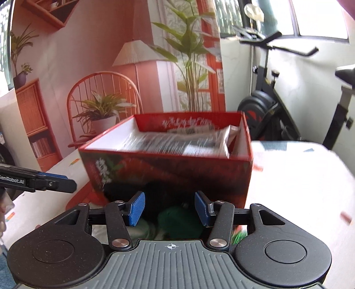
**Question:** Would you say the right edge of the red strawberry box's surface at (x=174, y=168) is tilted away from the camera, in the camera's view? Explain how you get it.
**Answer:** Normal (right, down, forward): [-0.32, 0.42, -0.85]
Result: No.

